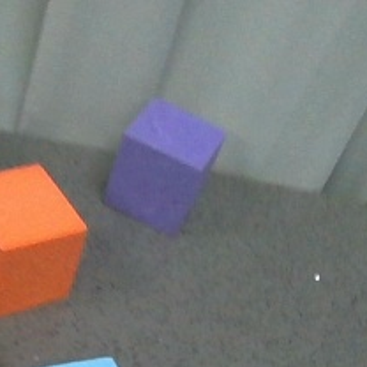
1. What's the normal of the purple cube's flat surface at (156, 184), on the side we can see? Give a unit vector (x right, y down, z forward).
x=-0.33, y=0.47, z=-0.82
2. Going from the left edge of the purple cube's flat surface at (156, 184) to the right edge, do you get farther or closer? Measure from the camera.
Closer
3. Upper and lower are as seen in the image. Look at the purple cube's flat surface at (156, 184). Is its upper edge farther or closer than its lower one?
Closer
